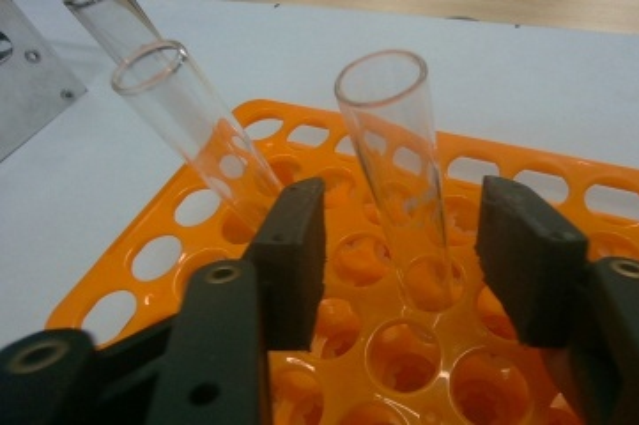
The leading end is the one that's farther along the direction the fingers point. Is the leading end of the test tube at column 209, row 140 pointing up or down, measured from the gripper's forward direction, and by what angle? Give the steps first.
Ends: lower column 274, row 213; upper column 132, row 54
Axis, upper to lower (right, down, forward): [0.36, 0.52, 0.78]
Fingers: [0.13, -0.31, 0.94]
Result: 50 degrees down.

